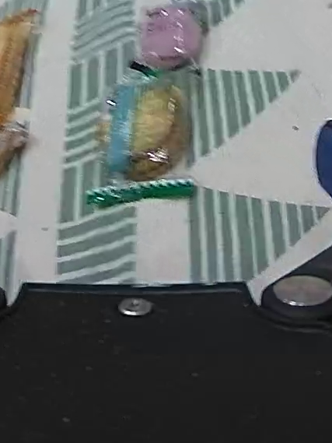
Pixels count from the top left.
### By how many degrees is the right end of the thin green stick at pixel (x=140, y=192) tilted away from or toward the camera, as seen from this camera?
29° toward

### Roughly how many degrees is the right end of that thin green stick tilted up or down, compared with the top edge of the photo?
6° up

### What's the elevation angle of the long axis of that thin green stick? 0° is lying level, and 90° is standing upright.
1°

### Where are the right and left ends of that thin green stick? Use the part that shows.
(x=196, y=185) and (x=84, y=197)

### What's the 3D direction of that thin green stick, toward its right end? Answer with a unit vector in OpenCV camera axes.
x=0.89, y=-0.08, z=-0.45

